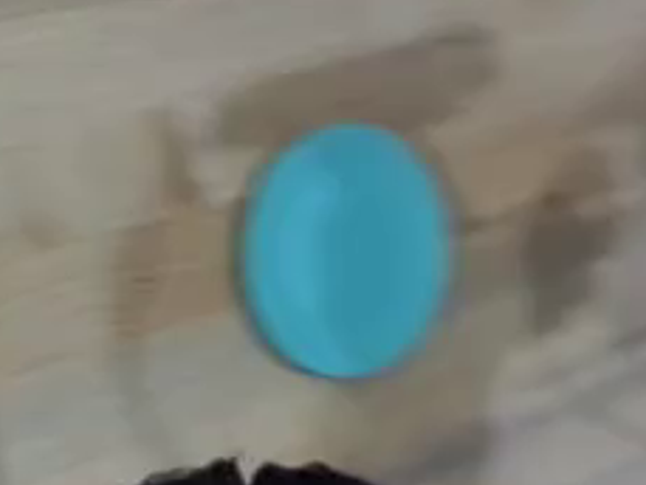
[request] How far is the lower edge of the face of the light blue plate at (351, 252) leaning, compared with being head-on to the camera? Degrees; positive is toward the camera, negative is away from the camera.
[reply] 6
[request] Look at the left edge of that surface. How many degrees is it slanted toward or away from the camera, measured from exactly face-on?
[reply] Toward the camera by 41°
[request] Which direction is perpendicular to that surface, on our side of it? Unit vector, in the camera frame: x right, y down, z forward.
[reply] [0.63, -0.08, -0.77]
